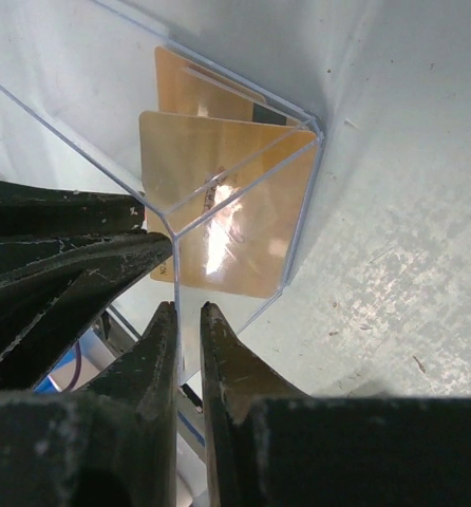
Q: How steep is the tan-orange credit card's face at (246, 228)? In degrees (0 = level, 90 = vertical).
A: 50°
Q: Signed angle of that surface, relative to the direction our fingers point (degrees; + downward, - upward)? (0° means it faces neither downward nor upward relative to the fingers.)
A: 1
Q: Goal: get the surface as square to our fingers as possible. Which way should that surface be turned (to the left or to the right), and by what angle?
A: Turn it 3° to the left
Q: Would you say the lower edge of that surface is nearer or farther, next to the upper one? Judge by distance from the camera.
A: Farther
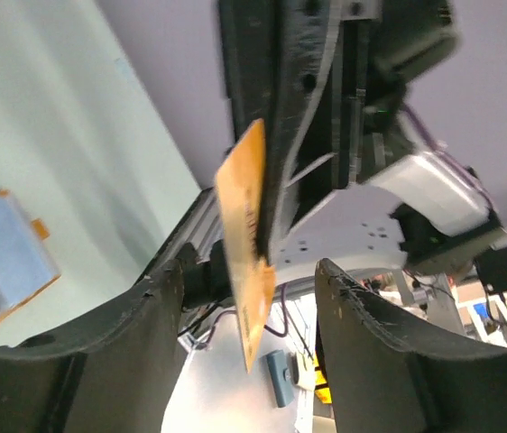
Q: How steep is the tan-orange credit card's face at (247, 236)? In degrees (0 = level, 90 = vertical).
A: 21°
